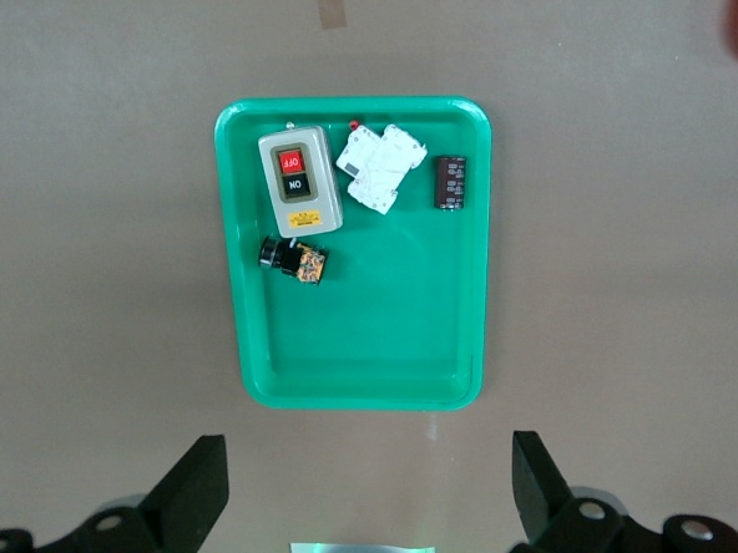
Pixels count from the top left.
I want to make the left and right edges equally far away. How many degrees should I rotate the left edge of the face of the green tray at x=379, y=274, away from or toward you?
Turn it 5° toward me.
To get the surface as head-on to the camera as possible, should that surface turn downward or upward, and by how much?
Turn it 19° upward.
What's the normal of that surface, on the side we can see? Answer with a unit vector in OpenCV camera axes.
(-0.10, 0.33, -0.94)
